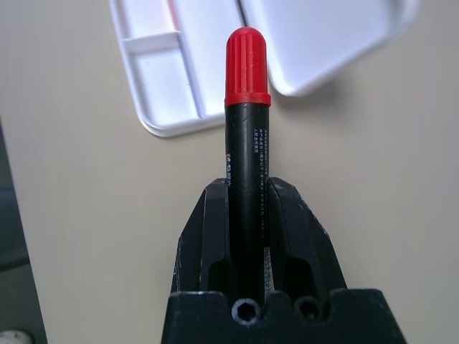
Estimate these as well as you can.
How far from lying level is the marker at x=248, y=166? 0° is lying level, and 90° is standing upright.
3 degrees
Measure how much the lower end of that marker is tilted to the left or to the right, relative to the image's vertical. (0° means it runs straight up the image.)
1 degree to the right
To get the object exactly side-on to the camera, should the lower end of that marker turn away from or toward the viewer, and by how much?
turn it 7 degrees away from the viewer
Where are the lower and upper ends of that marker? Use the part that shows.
x=250, y=304 and x=245, y=27
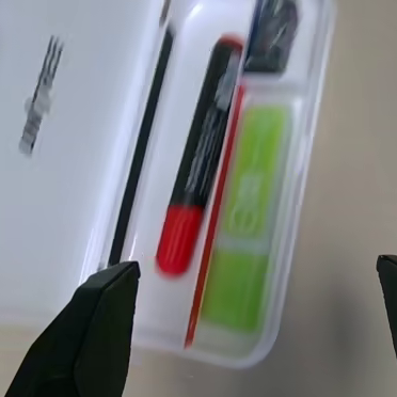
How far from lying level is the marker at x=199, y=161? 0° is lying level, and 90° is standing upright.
1 degree
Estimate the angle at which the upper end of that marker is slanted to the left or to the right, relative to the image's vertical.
15 degrees to the right
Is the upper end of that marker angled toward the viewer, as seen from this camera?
no
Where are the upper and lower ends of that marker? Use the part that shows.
x=233, y=36 and x=169, y=274
